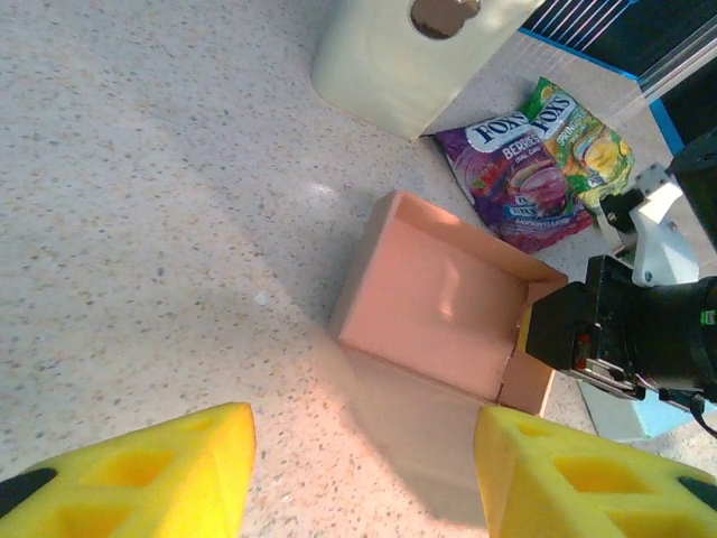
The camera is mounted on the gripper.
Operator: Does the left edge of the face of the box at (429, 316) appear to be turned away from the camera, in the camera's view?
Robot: no
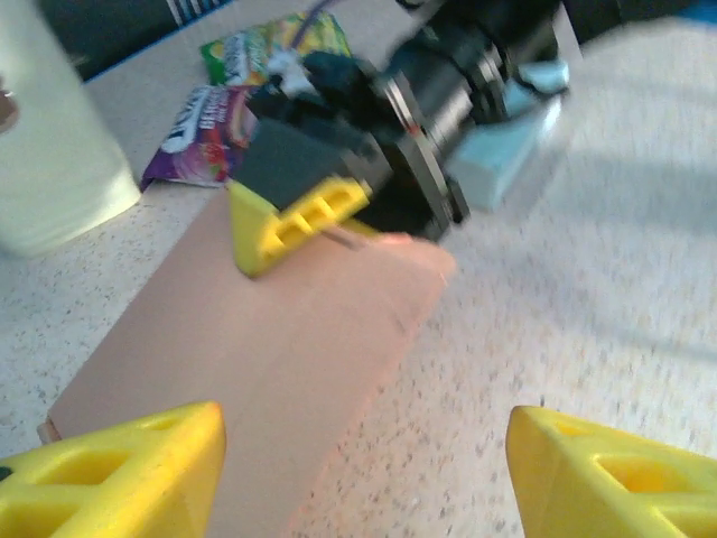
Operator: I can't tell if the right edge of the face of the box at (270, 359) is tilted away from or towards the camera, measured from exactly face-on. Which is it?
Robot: towards
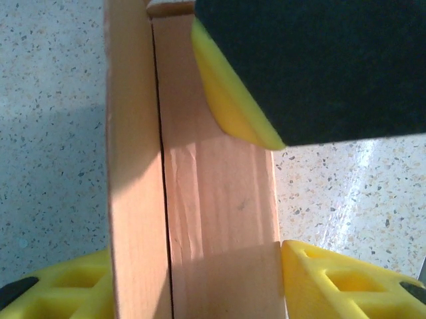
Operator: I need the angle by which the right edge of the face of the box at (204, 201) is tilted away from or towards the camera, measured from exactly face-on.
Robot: 2° away
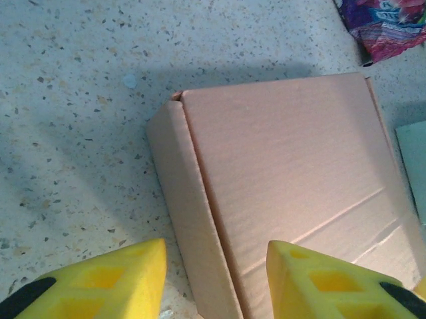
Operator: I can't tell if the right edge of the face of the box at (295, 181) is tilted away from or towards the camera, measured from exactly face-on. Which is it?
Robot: away
